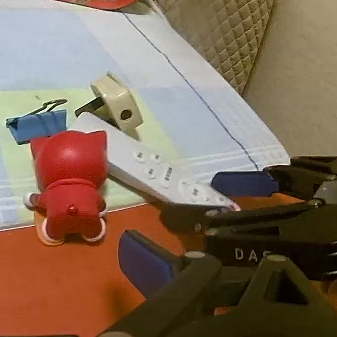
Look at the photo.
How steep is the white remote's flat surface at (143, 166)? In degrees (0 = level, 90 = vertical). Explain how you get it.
Normal (right, down, forward): x=0.46, y=-0.59, z=-0.66
Up: x=0.39, y=-0.67, z=-0.64
Result: 6 degrees
